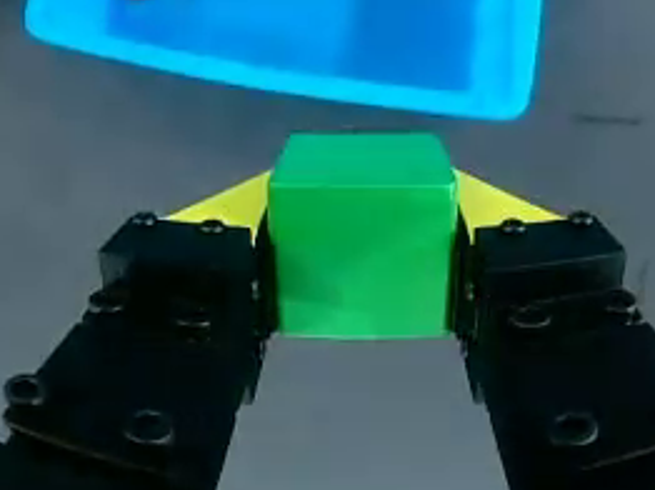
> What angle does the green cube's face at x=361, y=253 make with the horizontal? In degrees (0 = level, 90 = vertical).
9°
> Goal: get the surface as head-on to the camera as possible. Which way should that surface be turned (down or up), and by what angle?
turn it up by 22°
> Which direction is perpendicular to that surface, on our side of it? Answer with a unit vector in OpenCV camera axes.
x=-0.02, y=0.36, z=-0.93
